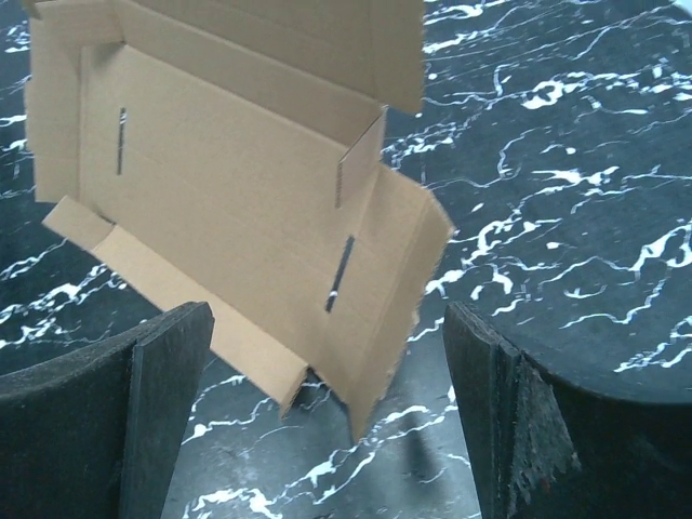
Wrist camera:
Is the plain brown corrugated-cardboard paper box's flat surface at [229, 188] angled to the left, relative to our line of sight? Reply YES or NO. YES
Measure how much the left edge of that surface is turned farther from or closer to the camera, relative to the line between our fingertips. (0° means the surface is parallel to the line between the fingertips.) 32° farther
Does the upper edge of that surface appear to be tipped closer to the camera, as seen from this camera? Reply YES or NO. YES
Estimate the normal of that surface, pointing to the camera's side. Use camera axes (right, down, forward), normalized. x=-0.50, y=0.26, z=-0.82
